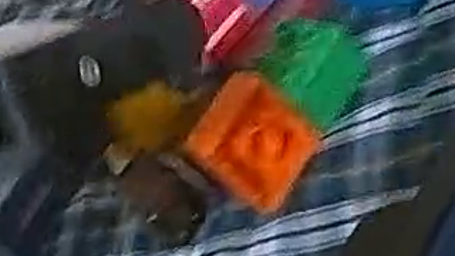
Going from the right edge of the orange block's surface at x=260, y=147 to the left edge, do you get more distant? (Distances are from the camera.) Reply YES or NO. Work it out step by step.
Normal (right, down, forward): [0.39, 0.15, -0.91]
Result: NO

